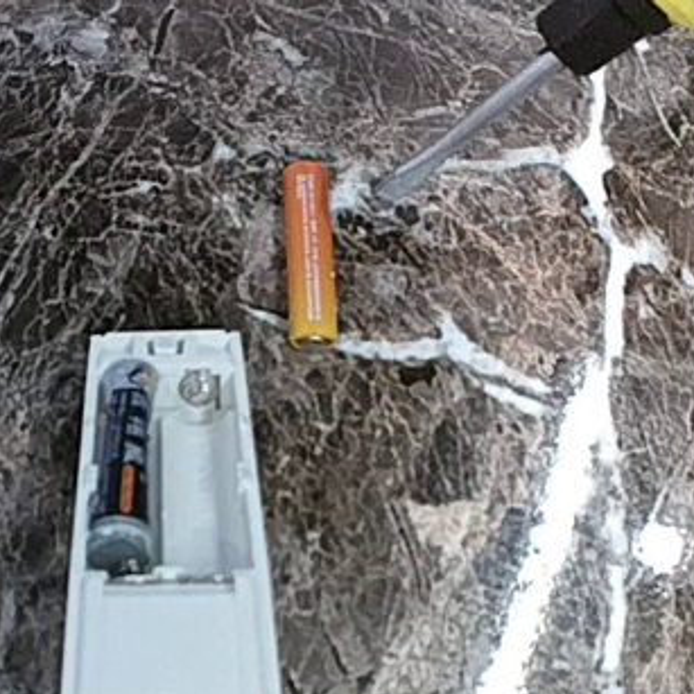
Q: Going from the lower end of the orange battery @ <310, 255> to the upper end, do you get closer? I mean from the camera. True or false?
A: False.
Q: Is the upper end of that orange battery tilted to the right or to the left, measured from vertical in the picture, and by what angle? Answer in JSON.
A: {"direction": "left", "degrees": 3}
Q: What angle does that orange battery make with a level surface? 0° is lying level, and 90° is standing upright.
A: 3°.
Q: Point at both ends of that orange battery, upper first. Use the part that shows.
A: <304, 163> and <314, 346>
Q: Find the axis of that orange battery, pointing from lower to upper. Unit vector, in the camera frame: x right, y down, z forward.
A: [-0.03, -0.96, 0.27]
